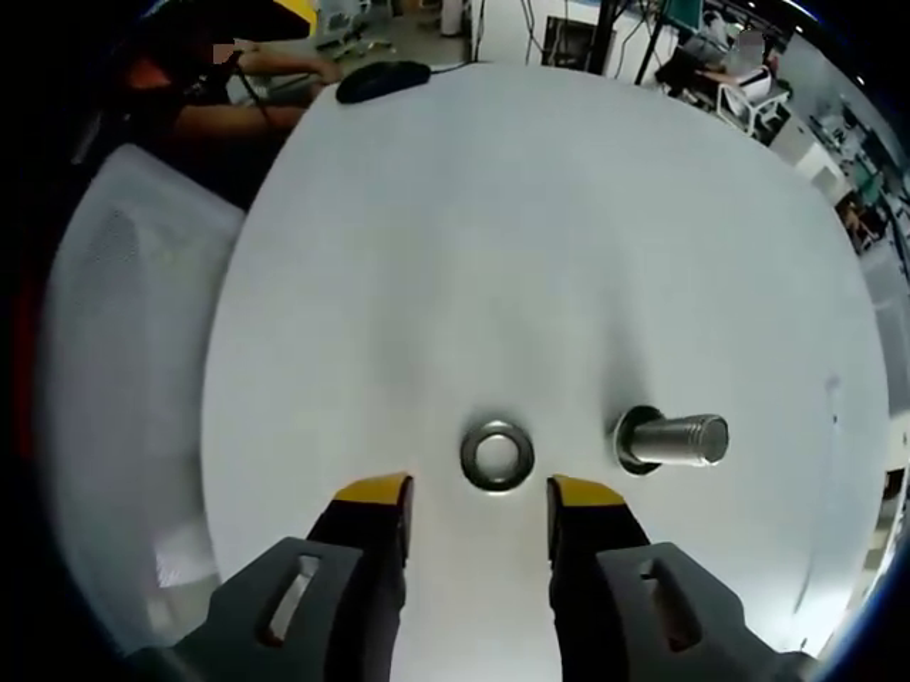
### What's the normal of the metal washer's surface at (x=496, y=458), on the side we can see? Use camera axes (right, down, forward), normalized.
[-0.07, -0.32, -0.95]

